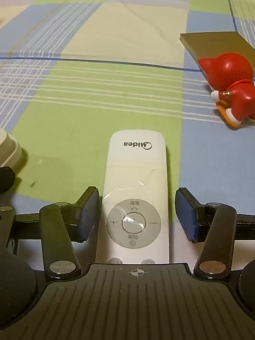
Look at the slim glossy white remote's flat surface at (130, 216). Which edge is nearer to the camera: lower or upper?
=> The lower edge
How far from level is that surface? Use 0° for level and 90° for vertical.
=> 1°
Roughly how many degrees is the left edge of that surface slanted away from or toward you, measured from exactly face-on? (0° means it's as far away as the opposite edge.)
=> 2° away from me
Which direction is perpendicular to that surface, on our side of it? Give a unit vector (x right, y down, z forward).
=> x=-0.04, y=-0.52, z=-0.85
